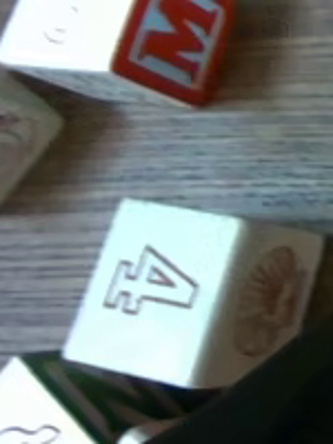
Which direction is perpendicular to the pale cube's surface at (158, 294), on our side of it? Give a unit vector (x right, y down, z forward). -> (-0.65, -0.11, -0.75)
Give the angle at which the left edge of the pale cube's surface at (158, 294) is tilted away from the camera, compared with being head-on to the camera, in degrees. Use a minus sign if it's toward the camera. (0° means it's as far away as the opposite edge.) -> 41
